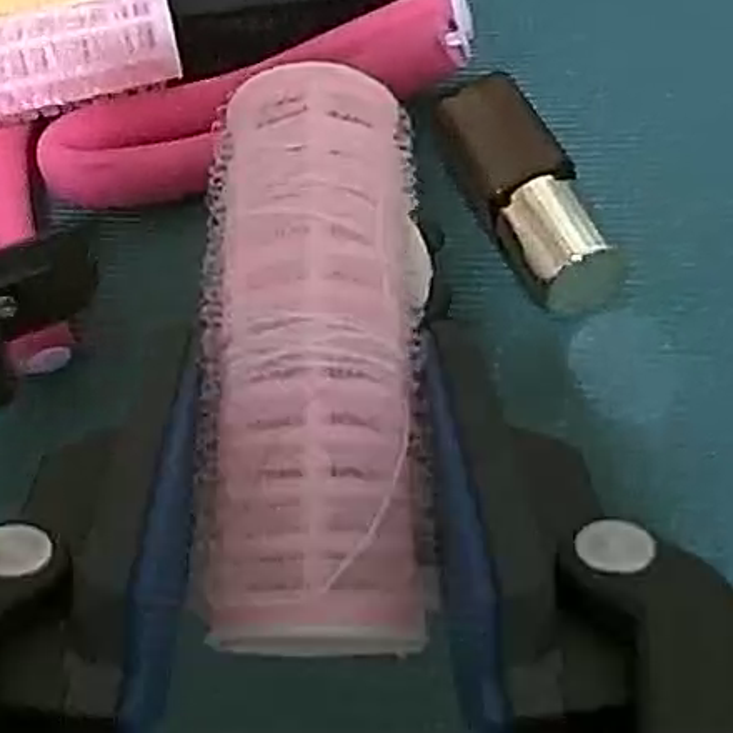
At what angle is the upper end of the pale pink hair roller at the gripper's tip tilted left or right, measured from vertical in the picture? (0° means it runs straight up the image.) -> Left by 3 degrees.
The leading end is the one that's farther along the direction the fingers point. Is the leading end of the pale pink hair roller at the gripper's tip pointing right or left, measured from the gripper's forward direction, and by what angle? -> Left by 4 degrees.
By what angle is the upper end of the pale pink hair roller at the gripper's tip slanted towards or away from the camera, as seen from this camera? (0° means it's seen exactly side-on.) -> Away by 29 degrees.
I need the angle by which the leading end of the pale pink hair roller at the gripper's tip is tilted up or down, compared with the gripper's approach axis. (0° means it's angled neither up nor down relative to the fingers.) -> Up by 34 degrees.
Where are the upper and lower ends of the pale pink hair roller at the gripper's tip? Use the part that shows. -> (293, 64) and (329, 659)
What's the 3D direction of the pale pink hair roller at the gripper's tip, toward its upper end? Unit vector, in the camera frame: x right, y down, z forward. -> (-0.08, -0.90, 0.43)
